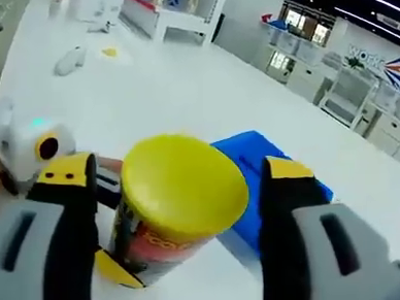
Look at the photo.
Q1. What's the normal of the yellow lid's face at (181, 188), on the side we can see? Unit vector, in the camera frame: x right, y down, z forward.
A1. [0.36, -0.59, -0.72]

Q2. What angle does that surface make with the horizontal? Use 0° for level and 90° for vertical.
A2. 9 deg.

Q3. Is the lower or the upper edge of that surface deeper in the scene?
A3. Upper.

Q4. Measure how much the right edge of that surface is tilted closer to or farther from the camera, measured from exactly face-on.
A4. 21 deg farther.

